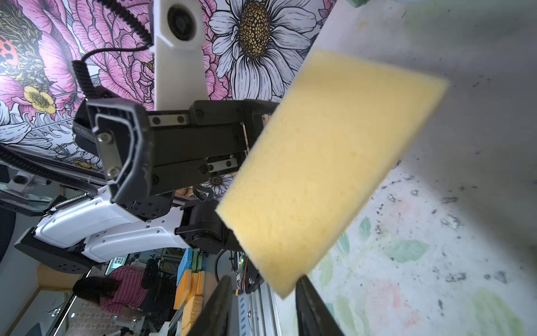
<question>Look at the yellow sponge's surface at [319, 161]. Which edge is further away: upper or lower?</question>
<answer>Upper.</answer>
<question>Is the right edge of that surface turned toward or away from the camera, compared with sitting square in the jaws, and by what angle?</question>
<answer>Toward by 31°.</answer>
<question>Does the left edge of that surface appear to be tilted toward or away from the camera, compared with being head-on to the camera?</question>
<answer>Away.</answer>
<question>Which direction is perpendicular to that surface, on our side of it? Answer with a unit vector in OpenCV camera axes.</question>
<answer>(-0.48, -0.27, -0.83)</answer>
